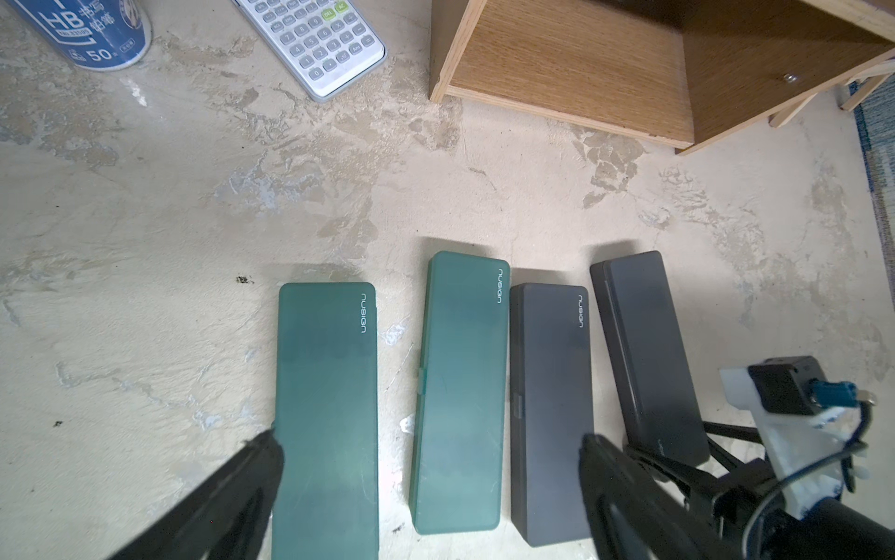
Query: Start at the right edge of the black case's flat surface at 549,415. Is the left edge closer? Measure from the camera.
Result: yep
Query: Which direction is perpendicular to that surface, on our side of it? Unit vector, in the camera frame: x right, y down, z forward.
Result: x=0.29, y=-0.12, z=-0.95
